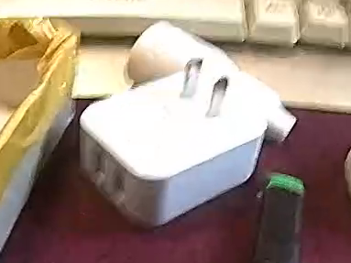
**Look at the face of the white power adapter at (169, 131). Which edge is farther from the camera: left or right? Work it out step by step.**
Normal (right, down, forward): [0.12, -0.75, -0.65]
Result: Right

